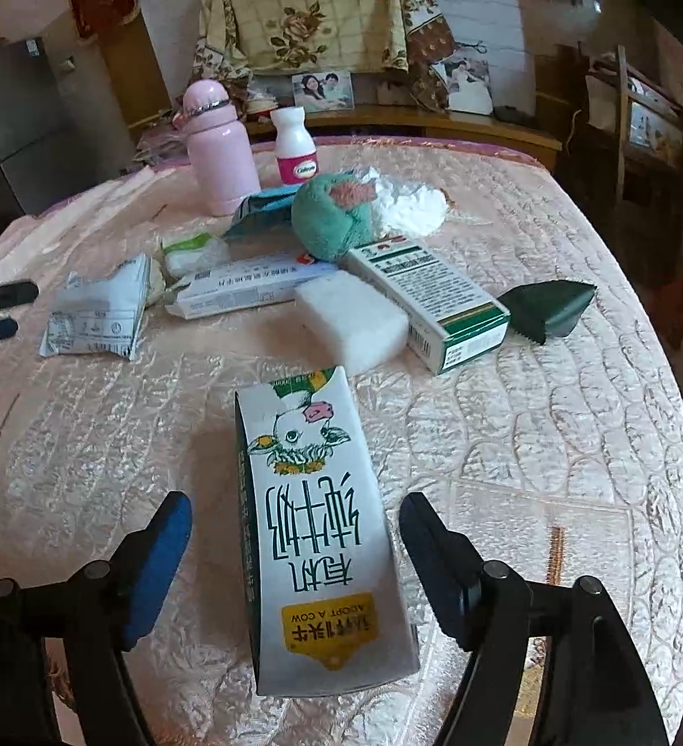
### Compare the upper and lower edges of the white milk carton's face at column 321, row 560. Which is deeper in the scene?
Upper

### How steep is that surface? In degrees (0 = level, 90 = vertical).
2°

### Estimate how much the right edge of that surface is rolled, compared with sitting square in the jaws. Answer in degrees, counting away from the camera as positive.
-12

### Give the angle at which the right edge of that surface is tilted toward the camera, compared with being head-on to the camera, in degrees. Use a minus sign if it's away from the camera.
7

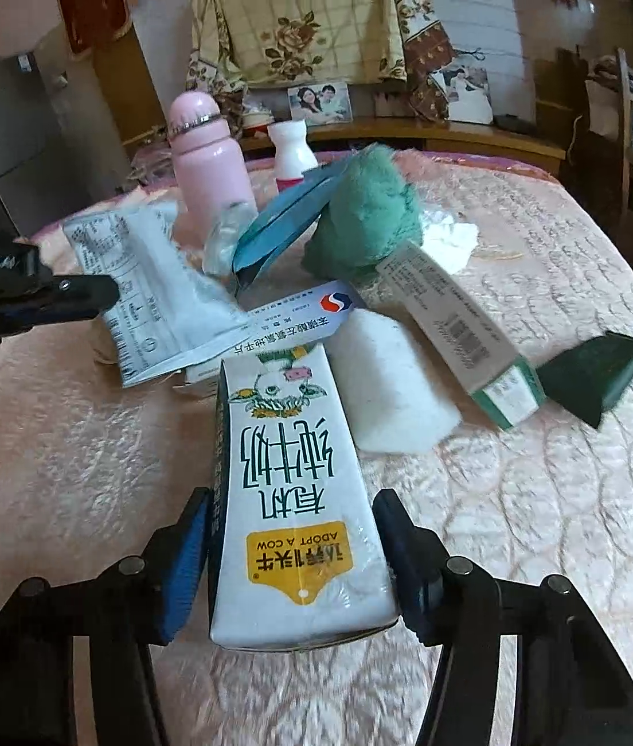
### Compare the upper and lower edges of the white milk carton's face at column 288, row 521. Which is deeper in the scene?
Upper

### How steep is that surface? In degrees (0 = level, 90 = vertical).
10°

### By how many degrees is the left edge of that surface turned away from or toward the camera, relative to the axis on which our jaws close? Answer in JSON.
{"direction": "away", "degrees": 7}

